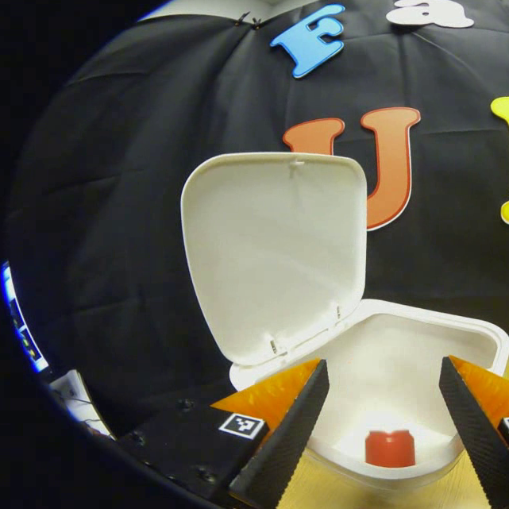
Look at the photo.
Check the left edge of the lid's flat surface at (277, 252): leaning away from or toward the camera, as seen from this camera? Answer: toward
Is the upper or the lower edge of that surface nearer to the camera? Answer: upper
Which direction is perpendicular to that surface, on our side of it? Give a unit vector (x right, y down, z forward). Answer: x=0.50, y=0.20, z=-0.84
